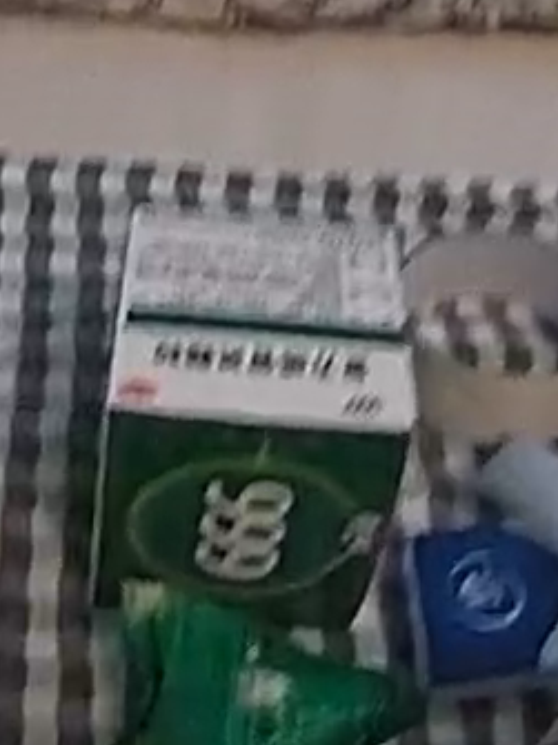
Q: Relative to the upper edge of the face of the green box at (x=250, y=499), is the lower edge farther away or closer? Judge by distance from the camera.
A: Farther away.
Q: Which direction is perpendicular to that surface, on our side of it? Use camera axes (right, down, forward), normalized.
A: x=0.02, y=0.70, z=-0.72
